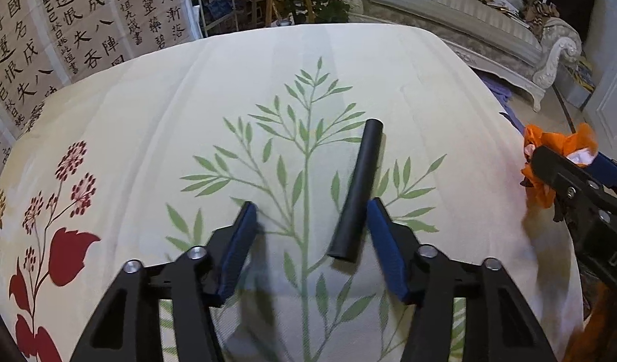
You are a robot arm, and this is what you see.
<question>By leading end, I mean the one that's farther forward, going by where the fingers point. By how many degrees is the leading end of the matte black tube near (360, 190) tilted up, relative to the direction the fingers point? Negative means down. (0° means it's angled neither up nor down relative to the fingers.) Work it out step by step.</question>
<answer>Ends: upper (375, 119); lower (340, 259)
Axis, lower to upper (right, down, forward): x=0.32, y=-0.83, z=0.46
Fingers: x=0.00, y=-0.40, z=0.92
Result: 38</answer>
